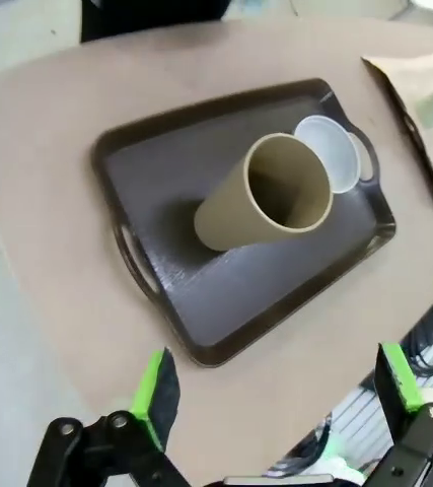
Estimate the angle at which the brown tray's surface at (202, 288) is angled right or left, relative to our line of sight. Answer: 20° right.
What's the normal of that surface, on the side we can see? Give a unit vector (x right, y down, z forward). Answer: [0.37, -0.19, -0.91]
